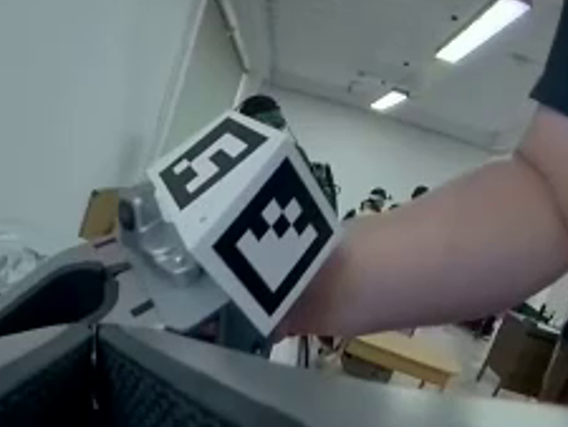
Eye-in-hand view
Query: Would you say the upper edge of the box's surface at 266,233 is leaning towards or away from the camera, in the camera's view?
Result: Towards the camera.
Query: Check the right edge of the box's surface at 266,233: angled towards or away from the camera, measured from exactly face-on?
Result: Away from the camera.
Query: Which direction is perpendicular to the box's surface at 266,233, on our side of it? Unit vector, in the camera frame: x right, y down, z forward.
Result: x=0.69, y=0.17, z=-0.70
